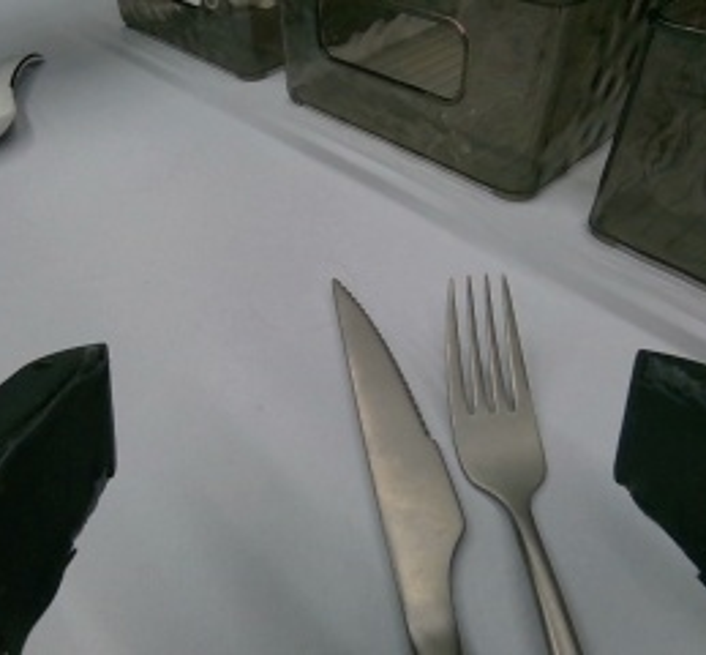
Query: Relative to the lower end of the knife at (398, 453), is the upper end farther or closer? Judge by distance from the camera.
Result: Farther.
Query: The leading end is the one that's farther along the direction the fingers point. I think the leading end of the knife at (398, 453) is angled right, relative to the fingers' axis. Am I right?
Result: No.
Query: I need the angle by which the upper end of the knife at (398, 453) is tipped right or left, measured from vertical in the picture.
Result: Left by 15 deg.
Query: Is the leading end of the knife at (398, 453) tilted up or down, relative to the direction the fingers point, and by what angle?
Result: Up by 28 deg.
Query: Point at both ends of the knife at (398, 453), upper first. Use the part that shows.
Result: (350, 278) and (453, 654)
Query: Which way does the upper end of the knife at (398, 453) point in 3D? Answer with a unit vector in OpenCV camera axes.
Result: [-0.18, -0.72, 0.67]
